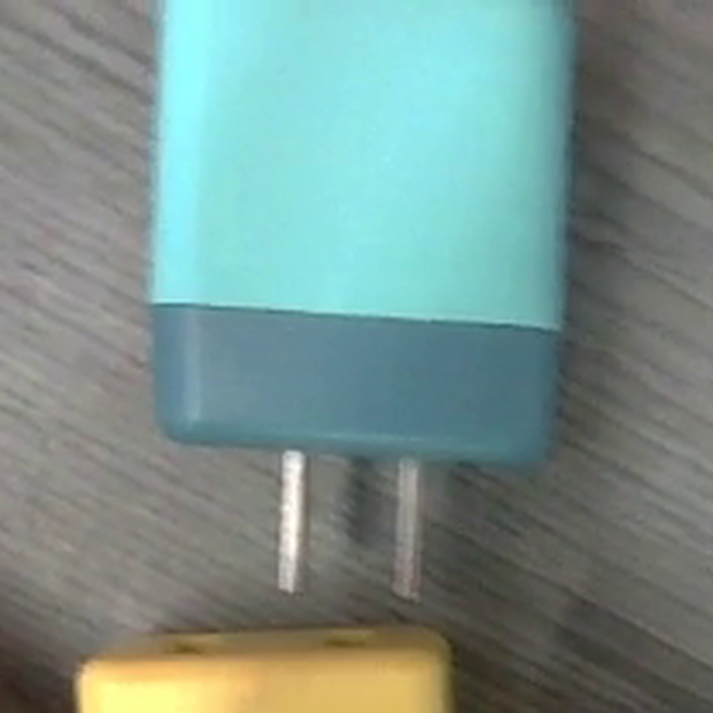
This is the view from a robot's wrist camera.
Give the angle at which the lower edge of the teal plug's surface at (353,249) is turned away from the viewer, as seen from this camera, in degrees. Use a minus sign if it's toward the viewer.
-7
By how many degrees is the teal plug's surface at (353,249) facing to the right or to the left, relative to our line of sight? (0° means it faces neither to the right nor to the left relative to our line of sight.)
6° left
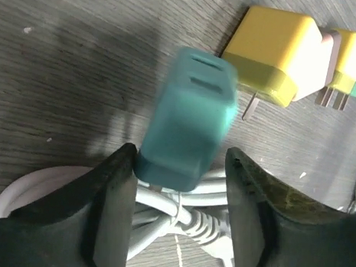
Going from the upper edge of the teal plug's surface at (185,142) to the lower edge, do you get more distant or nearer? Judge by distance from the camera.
more distant
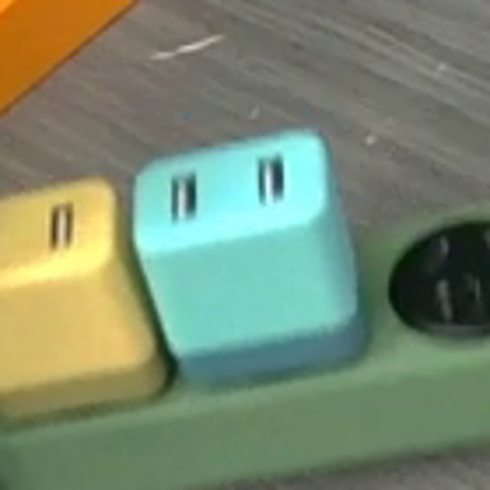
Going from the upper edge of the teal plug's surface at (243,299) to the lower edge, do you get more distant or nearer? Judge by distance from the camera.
more distant
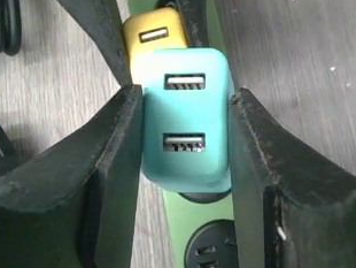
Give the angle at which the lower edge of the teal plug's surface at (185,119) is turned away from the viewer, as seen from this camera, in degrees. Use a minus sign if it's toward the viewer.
-6
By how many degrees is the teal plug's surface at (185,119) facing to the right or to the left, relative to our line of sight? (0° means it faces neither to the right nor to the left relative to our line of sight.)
6° left
